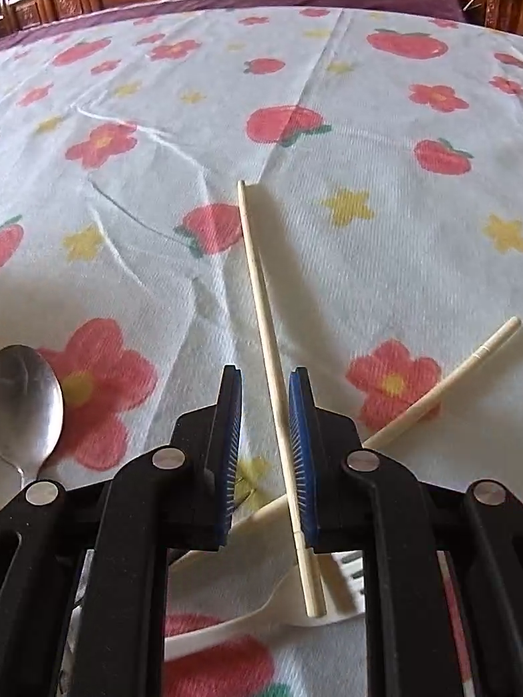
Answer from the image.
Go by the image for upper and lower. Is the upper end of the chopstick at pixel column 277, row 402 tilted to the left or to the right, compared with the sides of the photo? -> Left
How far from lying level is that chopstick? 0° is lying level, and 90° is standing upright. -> 2 deg
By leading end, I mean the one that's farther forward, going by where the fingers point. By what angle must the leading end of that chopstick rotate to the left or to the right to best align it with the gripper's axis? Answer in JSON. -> {"turn": "right", "degrees": 9}
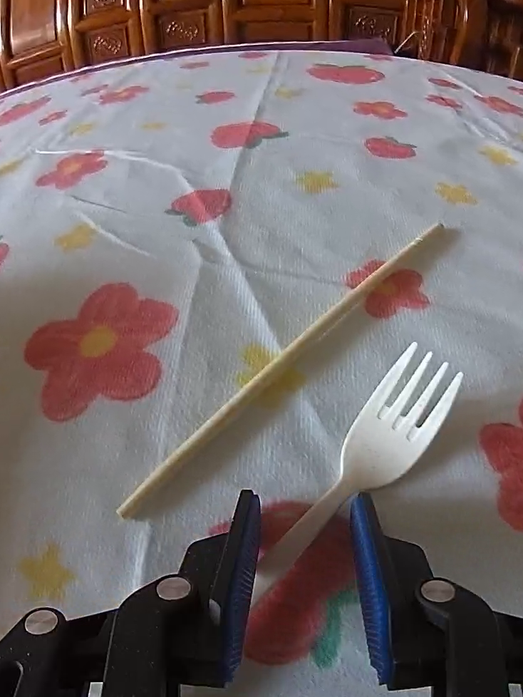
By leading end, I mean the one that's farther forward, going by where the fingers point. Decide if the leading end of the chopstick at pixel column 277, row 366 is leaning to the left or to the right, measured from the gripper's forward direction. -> Right
